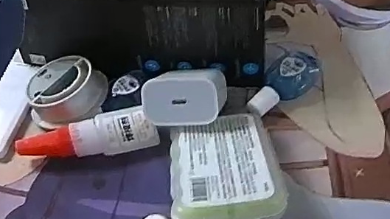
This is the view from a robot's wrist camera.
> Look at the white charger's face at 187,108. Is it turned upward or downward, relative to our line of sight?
Down.
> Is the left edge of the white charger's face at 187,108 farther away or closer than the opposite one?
Farther away.
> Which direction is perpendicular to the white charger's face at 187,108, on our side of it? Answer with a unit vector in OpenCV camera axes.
(-0.17, 0.19, -0.97)
